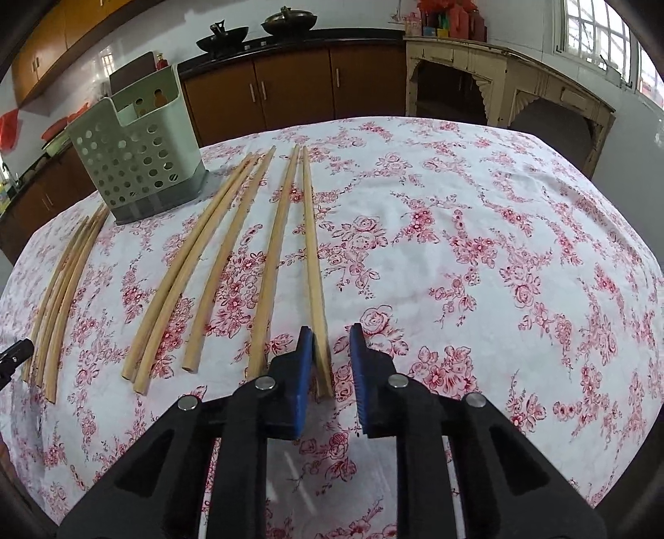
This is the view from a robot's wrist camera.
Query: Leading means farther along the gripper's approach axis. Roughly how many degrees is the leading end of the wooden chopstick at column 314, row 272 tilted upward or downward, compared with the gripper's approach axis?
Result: 36 degrees up
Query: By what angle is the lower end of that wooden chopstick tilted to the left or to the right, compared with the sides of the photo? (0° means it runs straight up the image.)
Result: 5 degrees right
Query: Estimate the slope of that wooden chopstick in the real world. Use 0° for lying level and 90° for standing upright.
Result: 0 degrees
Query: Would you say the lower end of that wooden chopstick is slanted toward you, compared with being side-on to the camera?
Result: yes
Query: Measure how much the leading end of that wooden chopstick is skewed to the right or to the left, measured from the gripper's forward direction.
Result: 8 degrees left
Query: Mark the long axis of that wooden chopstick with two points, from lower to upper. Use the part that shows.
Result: column 327, row 397 and column 304, row 146
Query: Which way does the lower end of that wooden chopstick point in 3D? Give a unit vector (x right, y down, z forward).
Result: [0.11, 0.77, -0.63]
